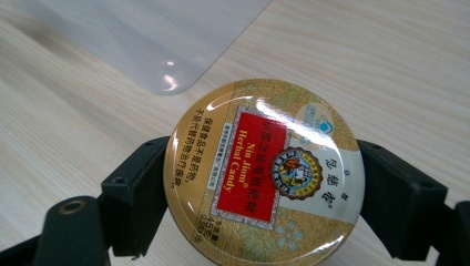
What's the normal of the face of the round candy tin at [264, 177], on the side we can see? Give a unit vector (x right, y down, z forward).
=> x=0.01, y=-0.30, z=-0.95
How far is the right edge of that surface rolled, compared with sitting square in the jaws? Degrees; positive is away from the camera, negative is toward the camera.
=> 0
